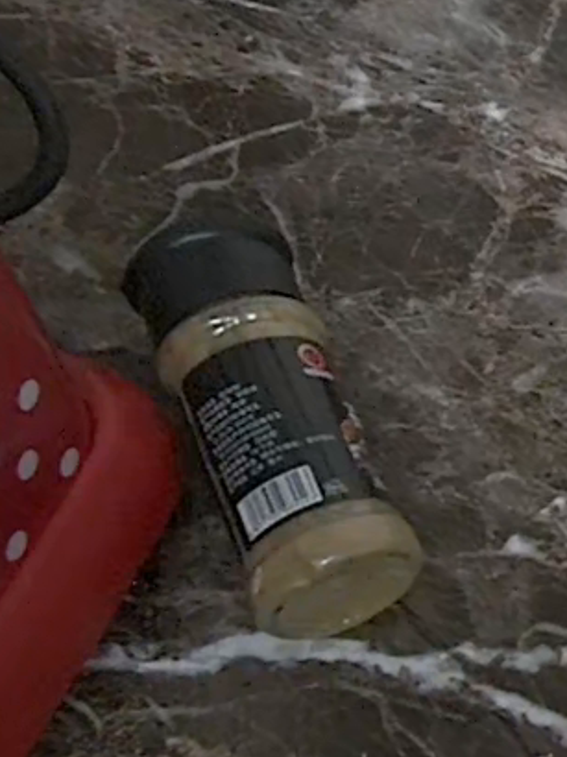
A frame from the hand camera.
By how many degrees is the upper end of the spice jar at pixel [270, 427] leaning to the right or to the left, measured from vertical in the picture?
20° to the left
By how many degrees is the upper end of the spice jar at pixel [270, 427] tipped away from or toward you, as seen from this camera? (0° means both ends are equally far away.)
31° away from me
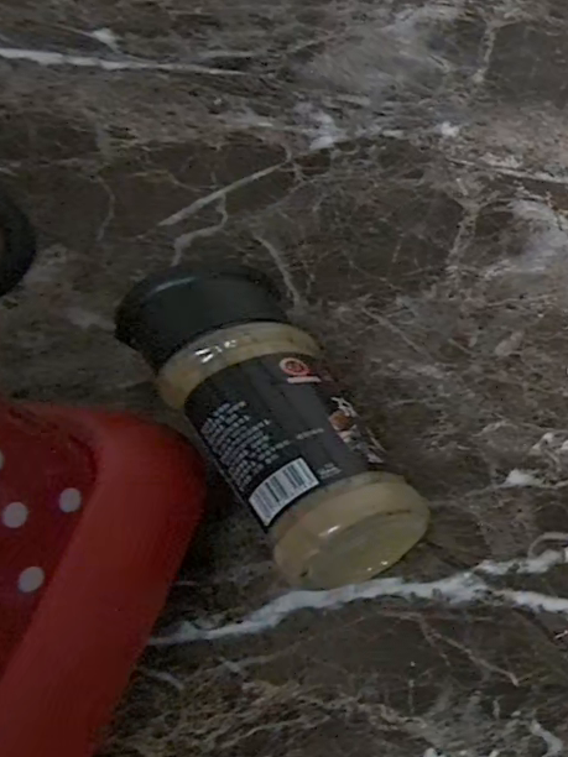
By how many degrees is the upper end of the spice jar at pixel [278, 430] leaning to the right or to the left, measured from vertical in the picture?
32° to the left
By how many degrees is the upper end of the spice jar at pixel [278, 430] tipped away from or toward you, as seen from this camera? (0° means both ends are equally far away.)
31° away from me
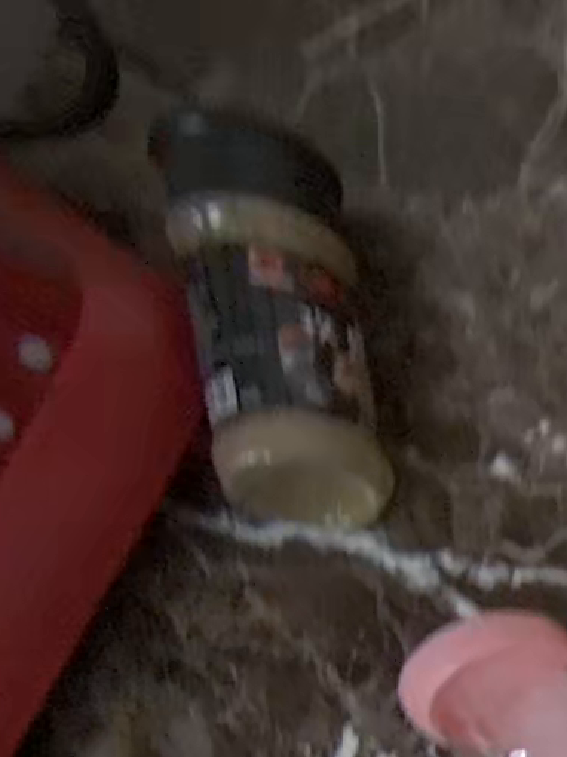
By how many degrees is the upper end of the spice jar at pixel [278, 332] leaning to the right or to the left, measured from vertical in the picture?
10° to the left
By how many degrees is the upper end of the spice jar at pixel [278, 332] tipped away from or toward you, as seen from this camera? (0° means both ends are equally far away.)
34° away from me
